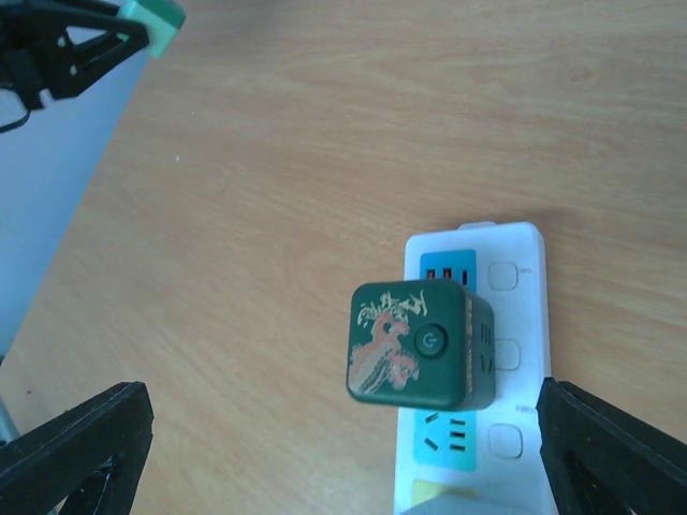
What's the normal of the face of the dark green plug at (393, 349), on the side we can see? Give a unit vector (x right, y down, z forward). [-0.52, -0.27, -0.81]
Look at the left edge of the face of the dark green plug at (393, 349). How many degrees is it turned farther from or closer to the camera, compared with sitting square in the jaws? 32° farther
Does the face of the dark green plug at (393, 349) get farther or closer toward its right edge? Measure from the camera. closer
